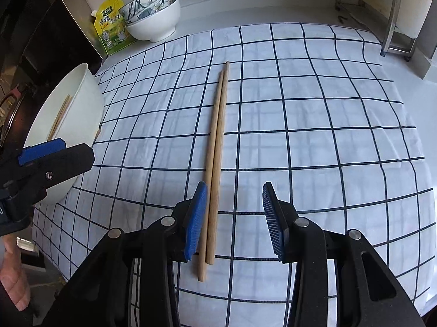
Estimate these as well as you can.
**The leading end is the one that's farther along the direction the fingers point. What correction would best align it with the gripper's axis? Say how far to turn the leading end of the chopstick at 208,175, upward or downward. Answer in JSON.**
{"turn": "down", "degrees": 49}

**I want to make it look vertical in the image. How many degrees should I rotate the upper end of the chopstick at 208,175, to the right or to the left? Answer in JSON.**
{"turn": "left", "degrees": 5}

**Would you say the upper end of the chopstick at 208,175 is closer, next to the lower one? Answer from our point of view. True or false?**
false

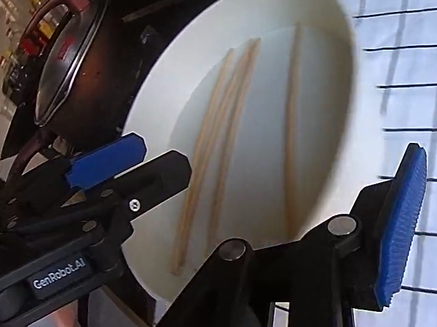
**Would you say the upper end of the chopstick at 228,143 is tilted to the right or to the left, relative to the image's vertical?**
right

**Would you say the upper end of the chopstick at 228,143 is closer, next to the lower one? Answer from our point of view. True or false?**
false

